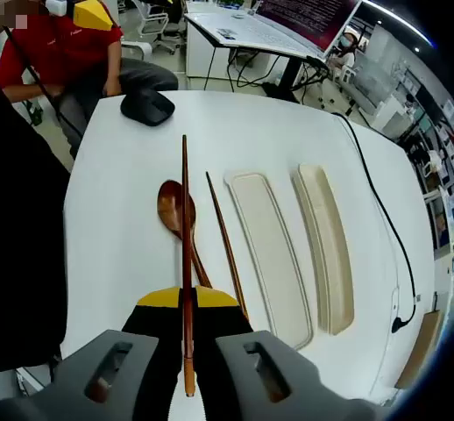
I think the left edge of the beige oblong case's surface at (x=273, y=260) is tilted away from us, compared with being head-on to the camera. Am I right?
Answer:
no
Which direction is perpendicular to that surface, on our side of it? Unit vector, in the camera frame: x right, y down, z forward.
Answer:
x=0.23, y=-0.36, z=-0.90
